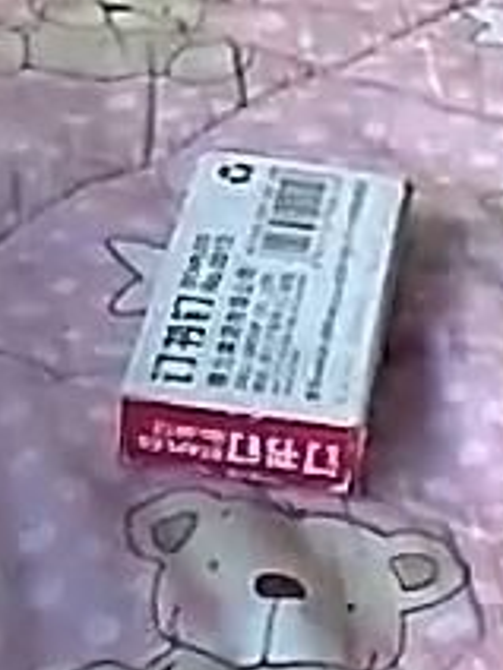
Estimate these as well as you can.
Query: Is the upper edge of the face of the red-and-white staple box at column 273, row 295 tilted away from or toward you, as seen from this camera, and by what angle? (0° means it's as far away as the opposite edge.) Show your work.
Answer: Normal (right, down, forward): (0.06, -0.77, -0.64)
Result: 51° away
